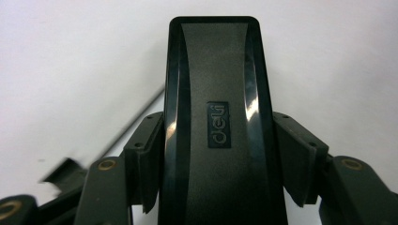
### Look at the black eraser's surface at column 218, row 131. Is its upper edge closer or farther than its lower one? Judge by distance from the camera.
farther

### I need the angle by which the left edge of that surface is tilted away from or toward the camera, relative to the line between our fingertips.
0 degrees

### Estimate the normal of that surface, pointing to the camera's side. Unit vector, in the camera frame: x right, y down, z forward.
(0.00, -0.34, -0.94)

